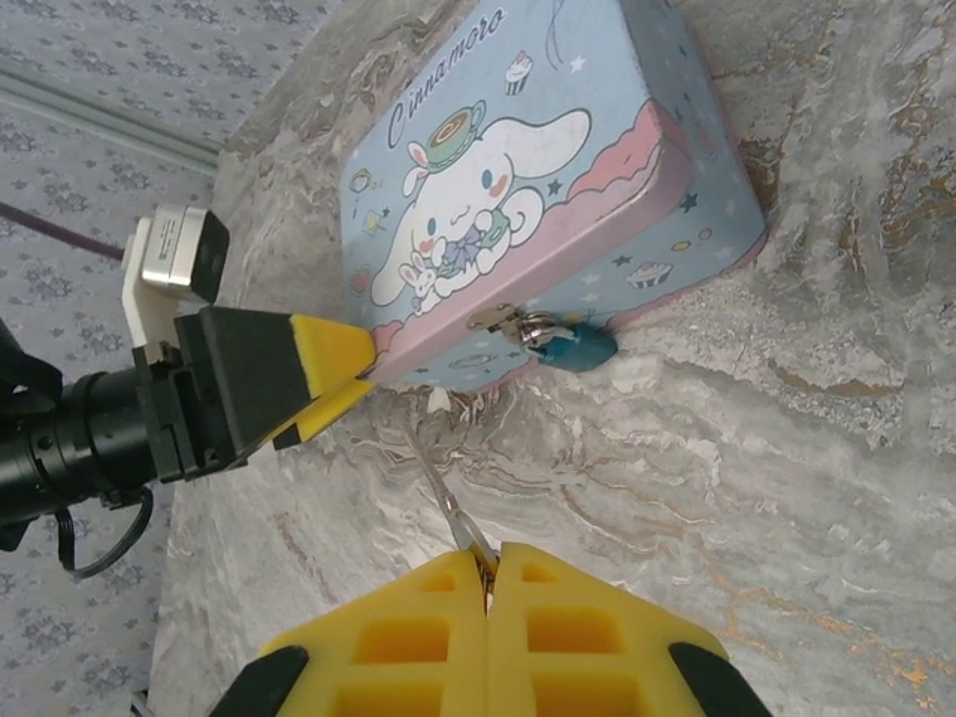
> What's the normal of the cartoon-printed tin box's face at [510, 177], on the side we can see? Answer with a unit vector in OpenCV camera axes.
x=-0.77, y=-0.12, z=-0.63
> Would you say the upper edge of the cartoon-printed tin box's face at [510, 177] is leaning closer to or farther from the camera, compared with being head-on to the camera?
farther from the camera
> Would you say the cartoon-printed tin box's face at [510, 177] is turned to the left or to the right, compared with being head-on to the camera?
to the left
